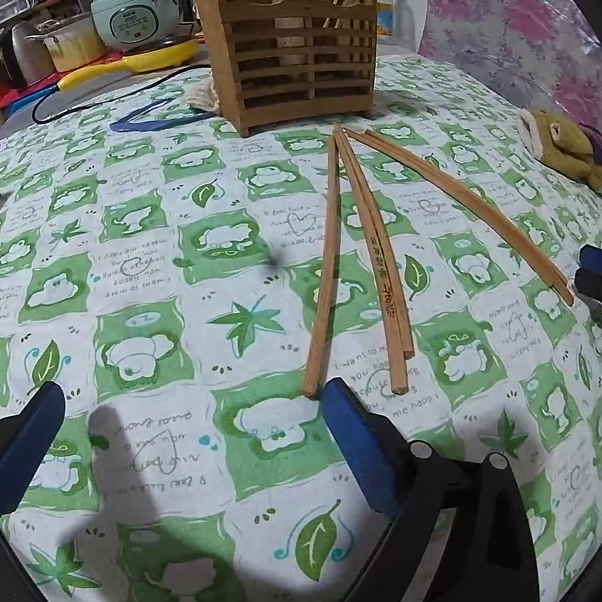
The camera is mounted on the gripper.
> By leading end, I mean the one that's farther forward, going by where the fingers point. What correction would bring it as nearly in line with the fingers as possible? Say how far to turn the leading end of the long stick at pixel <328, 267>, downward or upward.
turn it 42 deg down
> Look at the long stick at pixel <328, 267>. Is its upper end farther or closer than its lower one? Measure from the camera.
farther
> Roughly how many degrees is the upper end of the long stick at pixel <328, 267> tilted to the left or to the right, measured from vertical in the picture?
5 deg right
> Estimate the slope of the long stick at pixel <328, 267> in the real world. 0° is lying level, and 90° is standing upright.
0 deg
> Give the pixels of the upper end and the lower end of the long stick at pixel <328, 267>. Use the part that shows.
<333, 137> and <308, 397>
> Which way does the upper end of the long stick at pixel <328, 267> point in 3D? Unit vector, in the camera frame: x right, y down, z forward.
x=0.15, y=-0.80, z=0.58
